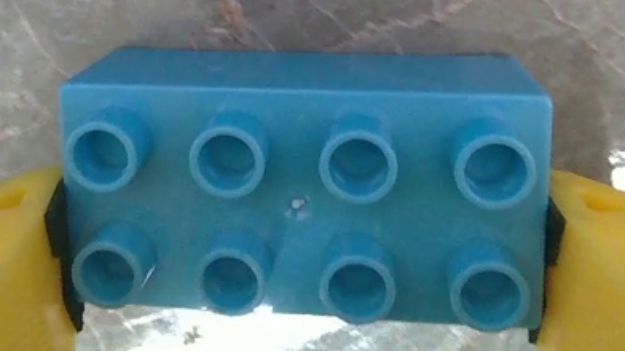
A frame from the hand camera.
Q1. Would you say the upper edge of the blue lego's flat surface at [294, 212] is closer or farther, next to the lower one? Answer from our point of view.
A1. Closer

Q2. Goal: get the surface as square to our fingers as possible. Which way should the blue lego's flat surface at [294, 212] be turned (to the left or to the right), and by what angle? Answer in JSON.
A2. {"turn": "right", "degrees": 6}

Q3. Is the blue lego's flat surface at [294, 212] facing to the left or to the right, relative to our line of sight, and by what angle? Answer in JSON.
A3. {"direction": "left", "degrees": 7}

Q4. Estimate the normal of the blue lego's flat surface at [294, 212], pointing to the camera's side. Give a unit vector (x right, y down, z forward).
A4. [-0.09, 0.35, -0.93]

